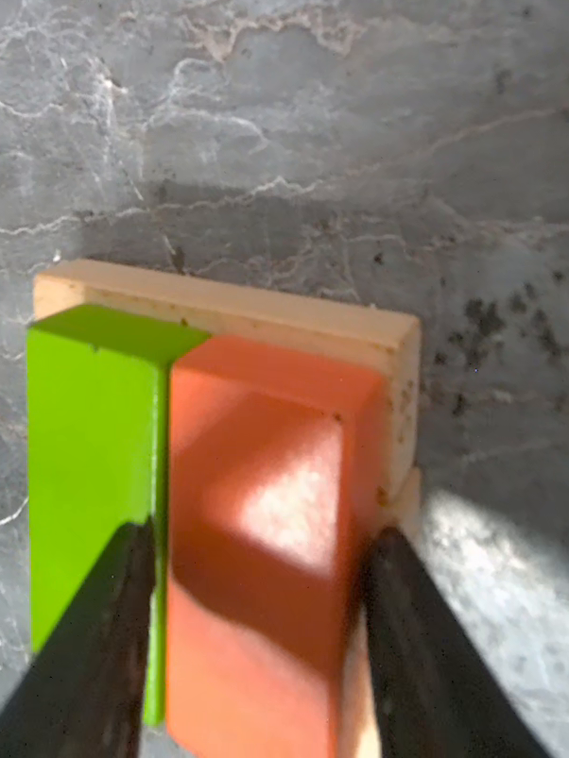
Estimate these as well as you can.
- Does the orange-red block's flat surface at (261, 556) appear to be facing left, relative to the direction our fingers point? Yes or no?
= Yes.
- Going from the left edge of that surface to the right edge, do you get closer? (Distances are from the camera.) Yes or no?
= Yes.
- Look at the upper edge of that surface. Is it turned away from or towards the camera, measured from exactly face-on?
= Towards.
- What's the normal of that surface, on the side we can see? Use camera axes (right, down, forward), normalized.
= x=-0.45, y=0.34, z=-0.83
